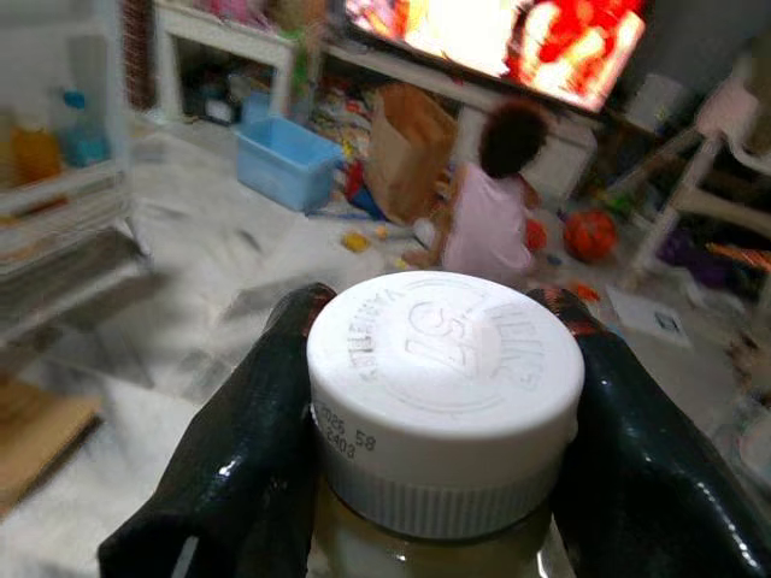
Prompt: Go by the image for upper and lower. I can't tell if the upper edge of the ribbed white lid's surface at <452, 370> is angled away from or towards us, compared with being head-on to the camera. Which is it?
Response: away

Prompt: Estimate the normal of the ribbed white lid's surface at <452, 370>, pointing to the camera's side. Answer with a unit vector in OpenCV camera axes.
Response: (0.04, -0.83, -0.56)

